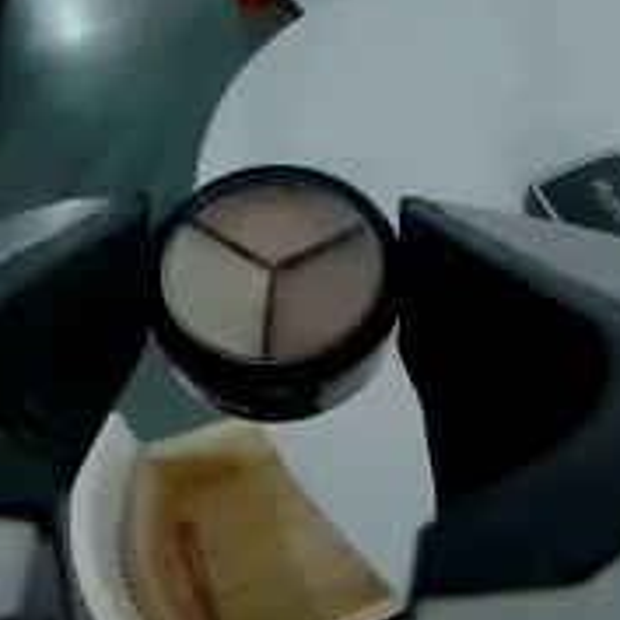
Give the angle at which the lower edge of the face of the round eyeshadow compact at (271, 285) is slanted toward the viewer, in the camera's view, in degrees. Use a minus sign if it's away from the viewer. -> 7
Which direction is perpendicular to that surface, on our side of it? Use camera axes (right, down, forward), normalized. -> [0.03, -0.08, -1.00]
